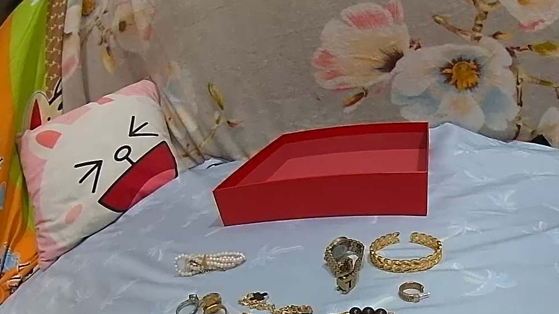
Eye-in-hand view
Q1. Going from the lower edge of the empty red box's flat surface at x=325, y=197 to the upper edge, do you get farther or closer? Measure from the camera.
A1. closer

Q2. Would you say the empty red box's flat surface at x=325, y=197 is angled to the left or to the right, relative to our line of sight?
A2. to the left

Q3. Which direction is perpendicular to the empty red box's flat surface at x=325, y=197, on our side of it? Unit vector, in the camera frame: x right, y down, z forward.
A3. [-0.35, 0.31, -0.88]

